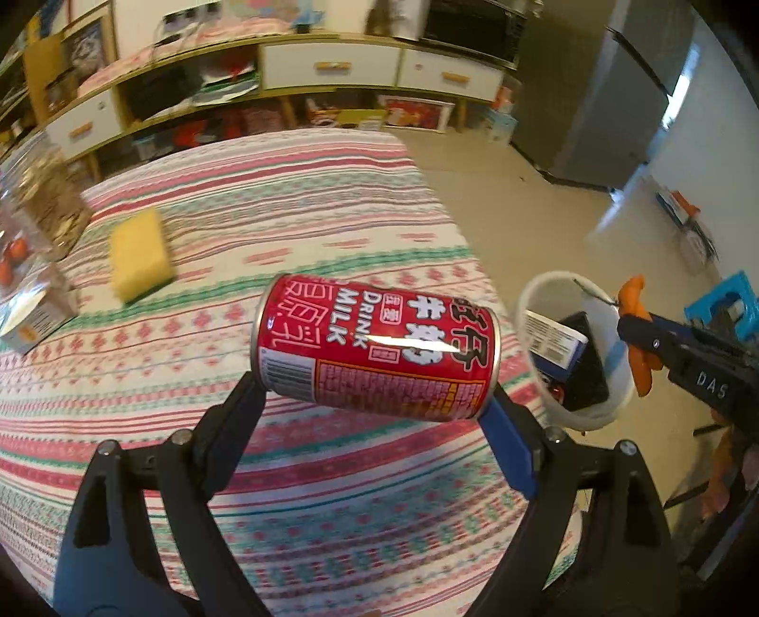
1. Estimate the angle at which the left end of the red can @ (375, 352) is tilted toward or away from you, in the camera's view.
toward me by 2 degrees
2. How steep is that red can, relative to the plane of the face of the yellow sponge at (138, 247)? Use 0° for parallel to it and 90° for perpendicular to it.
5 degrees
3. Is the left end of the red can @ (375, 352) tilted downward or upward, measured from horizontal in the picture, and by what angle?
upward by 9 degrees
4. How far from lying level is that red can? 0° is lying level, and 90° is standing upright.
3 degrees
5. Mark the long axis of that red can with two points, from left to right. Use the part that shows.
(252, 330) and (498, 367)
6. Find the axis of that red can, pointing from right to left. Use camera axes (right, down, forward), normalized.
x=-0.99, y=-0.15, z=-0.02
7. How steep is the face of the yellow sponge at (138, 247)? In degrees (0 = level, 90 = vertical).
3 degrees
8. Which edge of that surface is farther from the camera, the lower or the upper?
the upper edge
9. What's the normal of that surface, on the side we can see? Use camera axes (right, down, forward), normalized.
x=0.18, y=-0.47, z=-0.86
